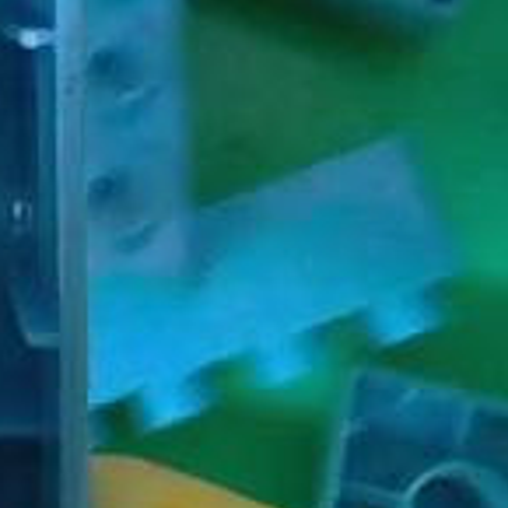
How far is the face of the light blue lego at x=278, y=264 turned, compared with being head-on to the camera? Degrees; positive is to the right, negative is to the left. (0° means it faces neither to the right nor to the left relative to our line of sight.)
6
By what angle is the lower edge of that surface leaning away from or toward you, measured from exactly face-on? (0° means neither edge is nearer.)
Toward me by 4 deg.
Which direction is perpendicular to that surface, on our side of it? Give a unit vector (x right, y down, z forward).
x=0.09, y=-0.08, z=-0.99
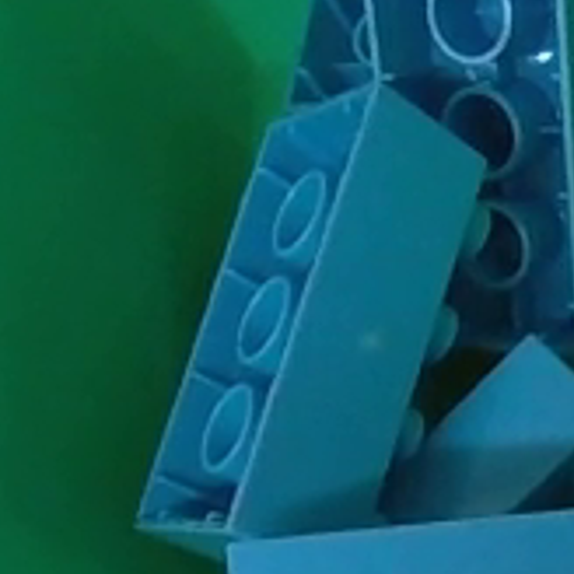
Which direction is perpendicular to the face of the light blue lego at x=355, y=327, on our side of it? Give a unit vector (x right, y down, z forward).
x=0.49, y=-0.11, z=-0.87
